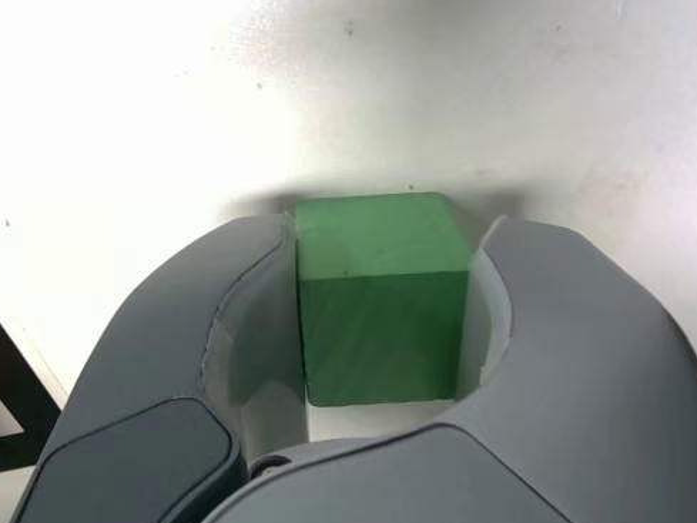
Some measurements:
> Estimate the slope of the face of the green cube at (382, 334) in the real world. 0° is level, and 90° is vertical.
7°
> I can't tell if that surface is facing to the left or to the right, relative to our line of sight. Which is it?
to the right
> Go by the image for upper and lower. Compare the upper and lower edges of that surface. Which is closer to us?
the upper edge
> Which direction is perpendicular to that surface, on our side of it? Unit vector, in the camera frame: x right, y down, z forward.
x=0.07, y=0.41, z=-0.91
